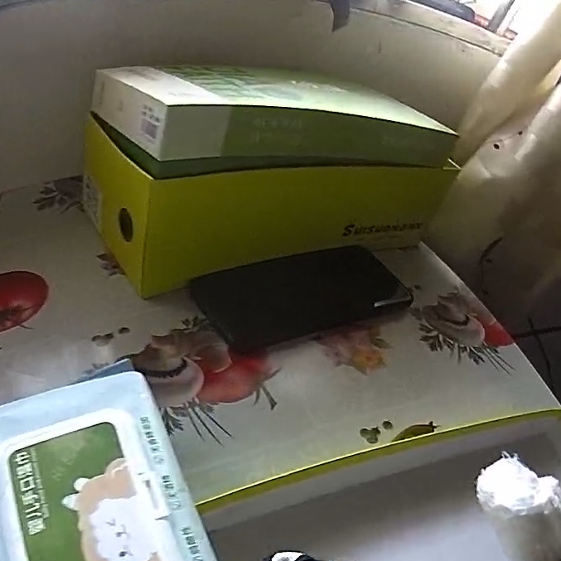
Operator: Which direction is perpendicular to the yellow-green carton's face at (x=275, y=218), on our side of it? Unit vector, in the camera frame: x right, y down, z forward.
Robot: [0.51, 0.63, -0.59]
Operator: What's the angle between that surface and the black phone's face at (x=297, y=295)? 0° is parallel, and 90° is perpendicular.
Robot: 90°
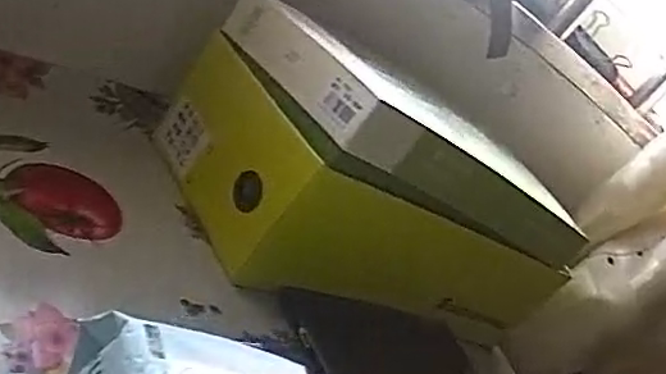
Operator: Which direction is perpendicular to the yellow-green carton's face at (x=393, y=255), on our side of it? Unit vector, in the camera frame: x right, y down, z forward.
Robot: [0.40, 0.66, -0.63]
